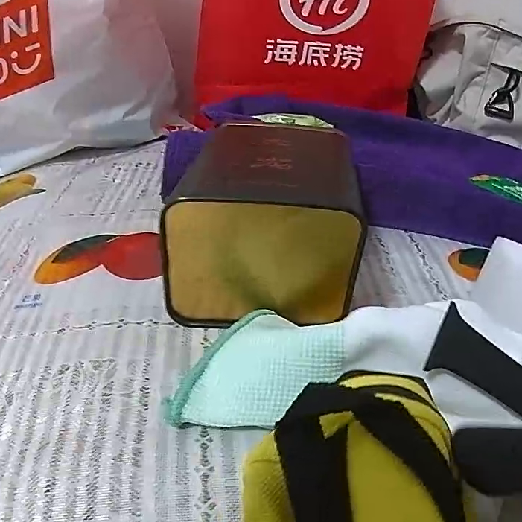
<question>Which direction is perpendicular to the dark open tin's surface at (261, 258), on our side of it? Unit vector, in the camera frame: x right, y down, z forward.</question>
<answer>x=-0.07, y=0.53, z=-0.84</answer>
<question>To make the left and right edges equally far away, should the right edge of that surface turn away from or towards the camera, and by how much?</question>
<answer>Turn it 5 degrees away from the camera</answer>
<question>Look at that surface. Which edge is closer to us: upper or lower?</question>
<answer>The upper edge</answer>
